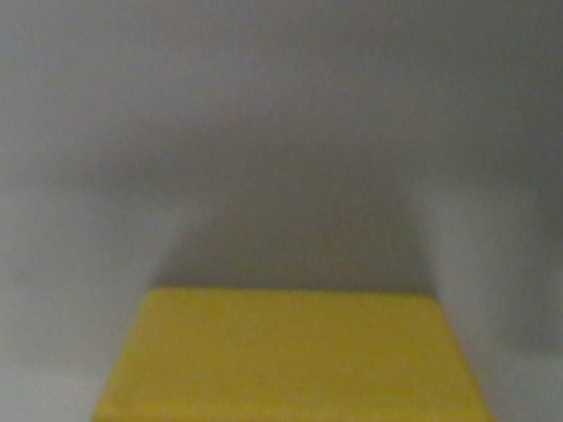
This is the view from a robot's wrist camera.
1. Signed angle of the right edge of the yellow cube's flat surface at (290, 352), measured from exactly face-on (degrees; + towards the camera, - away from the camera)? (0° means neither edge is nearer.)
-5
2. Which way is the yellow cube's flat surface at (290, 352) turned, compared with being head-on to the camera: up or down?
up
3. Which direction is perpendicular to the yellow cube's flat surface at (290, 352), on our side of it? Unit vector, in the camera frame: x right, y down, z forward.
x=0.03, y=-0.97, z=-0.25
